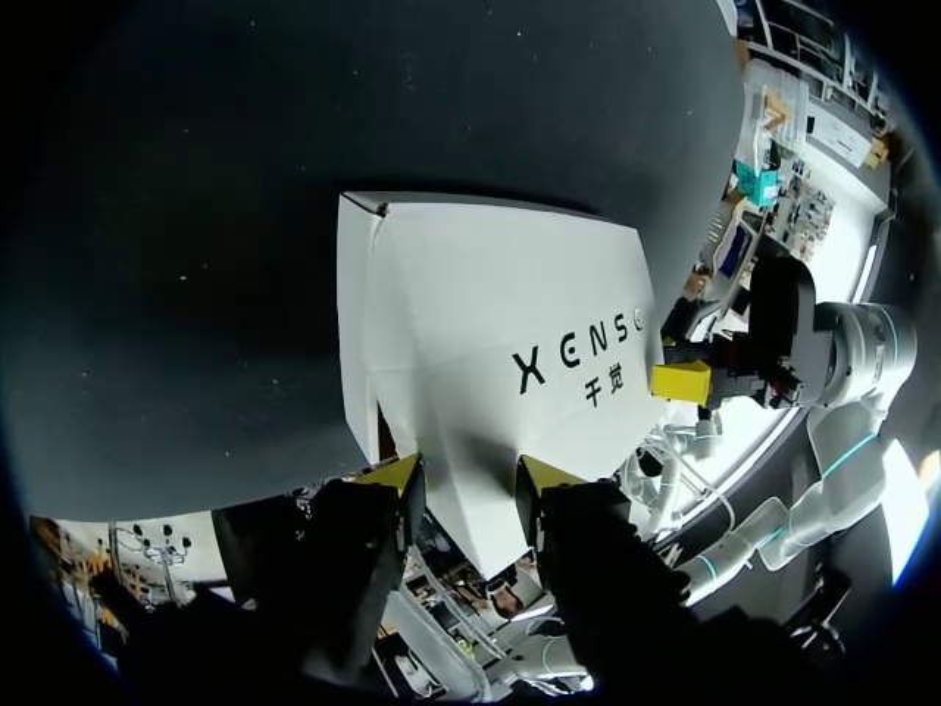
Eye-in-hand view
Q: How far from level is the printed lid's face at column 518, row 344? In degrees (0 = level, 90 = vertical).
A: 34°
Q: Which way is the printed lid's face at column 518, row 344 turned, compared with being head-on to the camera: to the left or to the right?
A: to the right
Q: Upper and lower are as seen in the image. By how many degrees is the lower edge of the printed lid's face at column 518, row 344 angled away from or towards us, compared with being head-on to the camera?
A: 1° away from us
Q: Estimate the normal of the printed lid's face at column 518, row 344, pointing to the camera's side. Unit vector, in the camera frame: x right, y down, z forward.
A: [0.60, 0.04, -0.80]
